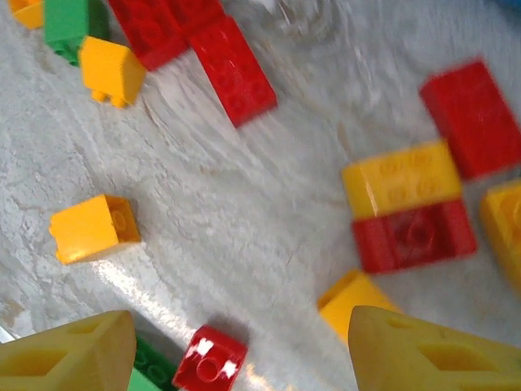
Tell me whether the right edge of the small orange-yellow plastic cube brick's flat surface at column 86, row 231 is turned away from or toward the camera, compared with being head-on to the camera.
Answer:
toward
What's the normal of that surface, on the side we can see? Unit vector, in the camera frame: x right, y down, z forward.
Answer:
[-0.09, -0.09, -0.99]
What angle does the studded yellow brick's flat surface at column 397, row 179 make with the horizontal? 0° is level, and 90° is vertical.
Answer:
2°
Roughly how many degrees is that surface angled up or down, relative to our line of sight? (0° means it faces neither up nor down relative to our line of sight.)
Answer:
up by 8°
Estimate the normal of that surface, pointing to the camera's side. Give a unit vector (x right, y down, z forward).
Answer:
[-0.08, -0.09, -0.99]
